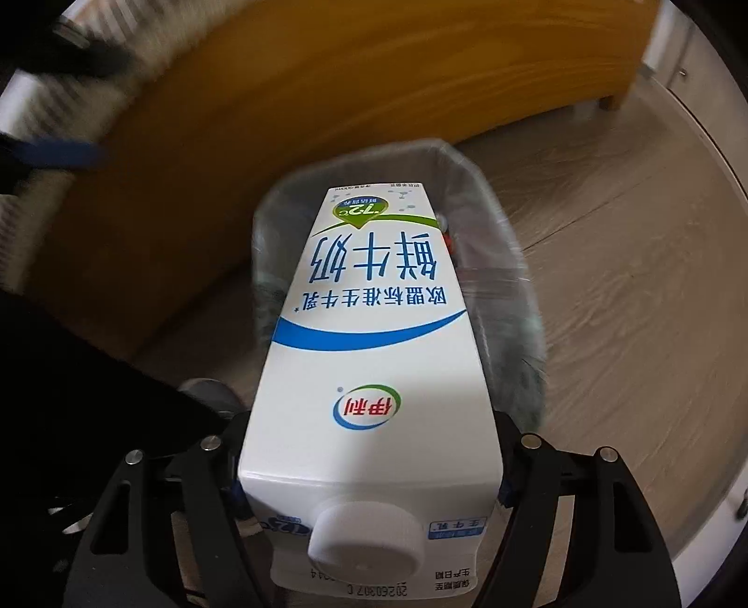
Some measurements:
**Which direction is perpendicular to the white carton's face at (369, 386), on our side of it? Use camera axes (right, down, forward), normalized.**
(-0.05, -0.72, -0.69)

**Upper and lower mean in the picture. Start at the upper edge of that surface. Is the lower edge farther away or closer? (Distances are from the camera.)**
Closer

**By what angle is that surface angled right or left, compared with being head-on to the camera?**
4° left

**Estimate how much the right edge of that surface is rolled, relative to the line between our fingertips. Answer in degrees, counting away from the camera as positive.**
-3

